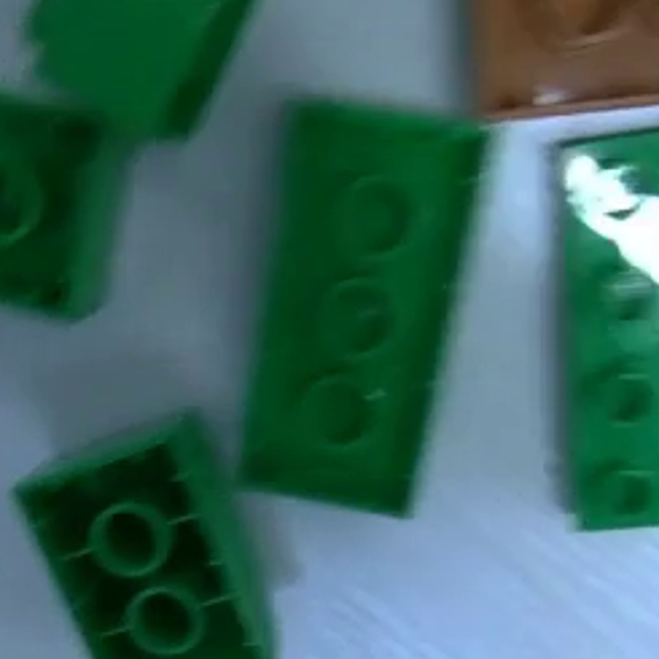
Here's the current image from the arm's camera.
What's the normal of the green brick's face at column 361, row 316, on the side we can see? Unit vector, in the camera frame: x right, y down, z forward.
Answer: [-0.01, 0.14, -0.99]
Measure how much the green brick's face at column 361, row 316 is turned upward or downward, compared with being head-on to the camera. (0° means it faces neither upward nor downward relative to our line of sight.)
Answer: down by 7°
